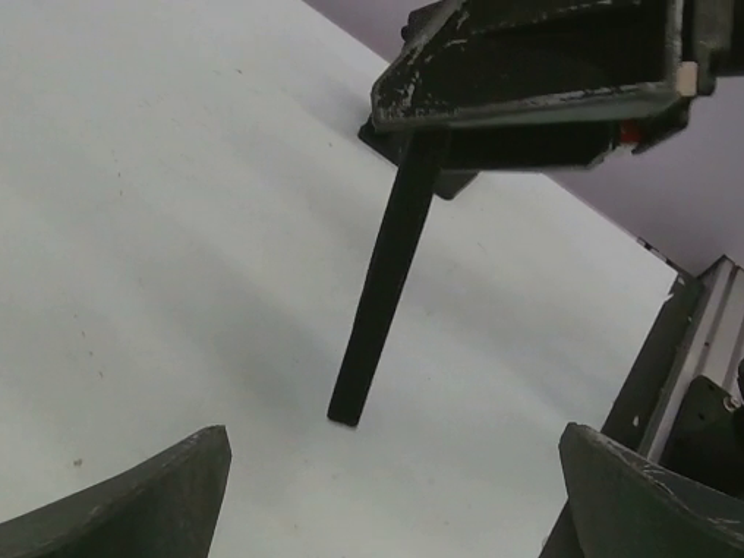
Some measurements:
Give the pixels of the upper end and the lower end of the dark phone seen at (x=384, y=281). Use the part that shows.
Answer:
(x=429, y=129) and (x=342, y=424)
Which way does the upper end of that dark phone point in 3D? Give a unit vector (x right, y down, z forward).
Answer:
[0.27, -0.94, -0.21]
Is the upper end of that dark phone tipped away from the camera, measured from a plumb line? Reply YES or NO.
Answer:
YES
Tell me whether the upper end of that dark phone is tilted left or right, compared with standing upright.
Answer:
Left.
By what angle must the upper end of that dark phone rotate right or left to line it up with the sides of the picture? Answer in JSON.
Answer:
{"turn": "left", "degrees": 16}
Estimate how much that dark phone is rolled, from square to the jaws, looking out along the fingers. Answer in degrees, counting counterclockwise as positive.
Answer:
-20
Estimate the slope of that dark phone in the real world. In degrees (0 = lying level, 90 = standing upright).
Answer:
56 degrees.
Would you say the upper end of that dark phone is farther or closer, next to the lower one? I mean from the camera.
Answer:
Closer.
